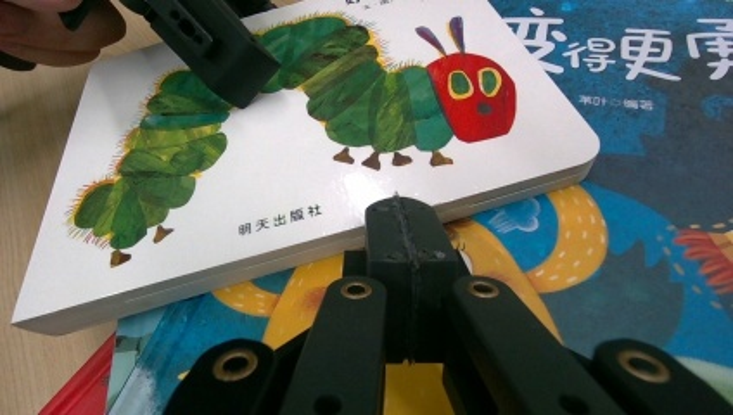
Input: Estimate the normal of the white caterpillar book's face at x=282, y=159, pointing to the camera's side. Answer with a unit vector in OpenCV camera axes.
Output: [-0.15, -0.52, -0.84]
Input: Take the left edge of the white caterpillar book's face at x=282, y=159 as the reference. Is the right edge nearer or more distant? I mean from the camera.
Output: Nearer.
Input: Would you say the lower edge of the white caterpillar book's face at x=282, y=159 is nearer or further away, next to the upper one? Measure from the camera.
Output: Nearer.
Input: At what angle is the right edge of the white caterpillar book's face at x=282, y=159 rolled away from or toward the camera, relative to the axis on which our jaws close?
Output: 9° toward the camera.
